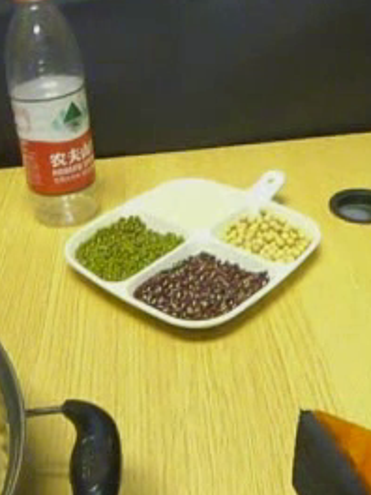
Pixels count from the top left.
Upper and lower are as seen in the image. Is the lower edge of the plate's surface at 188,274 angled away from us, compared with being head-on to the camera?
no
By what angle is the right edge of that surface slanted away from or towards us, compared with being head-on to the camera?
towards us by 7°
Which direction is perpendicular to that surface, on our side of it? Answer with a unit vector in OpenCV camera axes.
x=-0.09, y=-0.78, z=-0.62
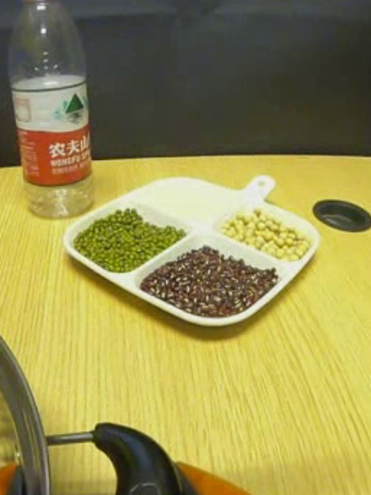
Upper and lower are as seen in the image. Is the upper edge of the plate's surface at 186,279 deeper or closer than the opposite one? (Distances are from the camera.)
deeper
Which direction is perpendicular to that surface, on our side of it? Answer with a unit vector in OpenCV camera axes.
x=0.02, y=-0.80, z=-0.60
